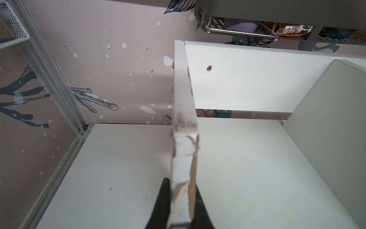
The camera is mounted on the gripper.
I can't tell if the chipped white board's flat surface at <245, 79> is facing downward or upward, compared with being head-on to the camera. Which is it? Down.
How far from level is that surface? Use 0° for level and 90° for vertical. 89°.
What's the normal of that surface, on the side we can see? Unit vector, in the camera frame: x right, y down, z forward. [0.06, 0.67, -0.74]
